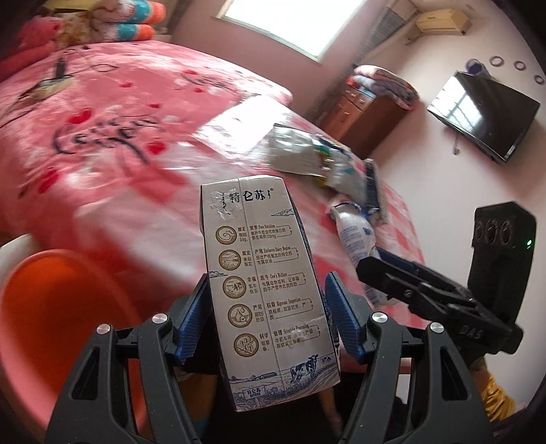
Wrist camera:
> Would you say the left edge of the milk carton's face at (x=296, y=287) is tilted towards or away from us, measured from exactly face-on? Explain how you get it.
Normal (right, down, forward): x=0.20, y=-0.48, z=-0.85
Result: Towards us.
